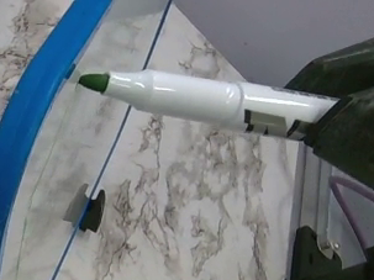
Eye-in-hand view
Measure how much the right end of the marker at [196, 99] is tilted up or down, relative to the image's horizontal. 11° down
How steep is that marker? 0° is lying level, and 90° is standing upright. 17°
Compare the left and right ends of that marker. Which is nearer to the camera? Left
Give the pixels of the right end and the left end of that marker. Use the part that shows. [327, 123] and [80, 77]
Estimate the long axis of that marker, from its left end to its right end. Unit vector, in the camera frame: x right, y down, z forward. [0.85, 0.19, 0.50]
